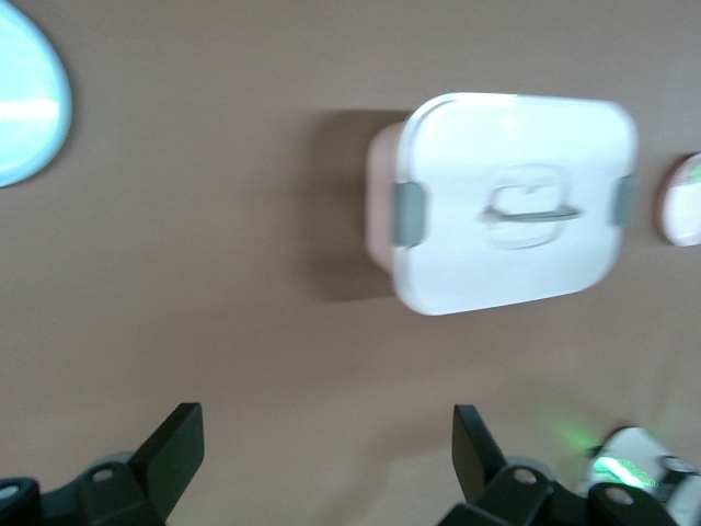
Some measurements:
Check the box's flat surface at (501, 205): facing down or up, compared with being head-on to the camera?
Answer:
down
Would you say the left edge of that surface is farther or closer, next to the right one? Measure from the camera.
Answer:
closer
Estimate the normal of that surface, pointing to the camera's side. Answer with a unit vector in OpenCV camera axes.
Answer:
x=0.37, y=0.27, z=-0.89
